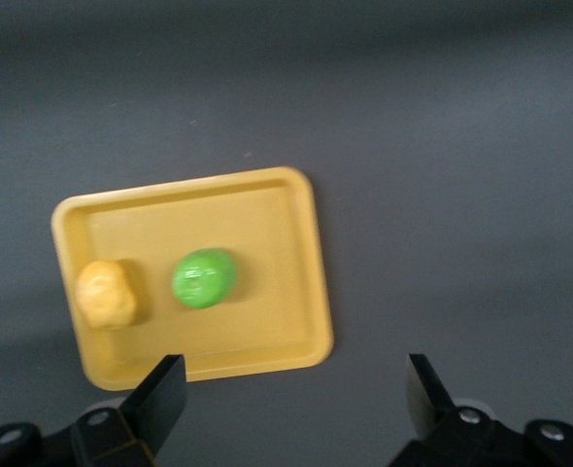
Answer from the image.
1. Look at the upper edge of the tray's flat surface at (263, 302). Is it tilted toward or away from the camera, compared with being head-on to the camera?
toward
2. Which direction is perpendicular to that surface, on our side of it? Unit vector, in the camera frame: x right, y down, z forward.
x=-0.06, y=0.12, z=-0.99
